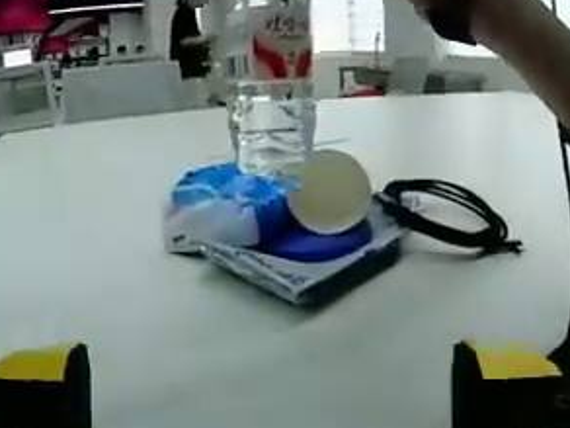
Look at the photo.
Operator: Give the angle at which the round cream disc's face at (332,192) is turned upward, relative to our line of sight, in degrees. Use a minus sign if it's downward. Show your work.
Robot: Normal (right, down, forward): x=-0.20, y=0.13, z=-0.97
Result: -5
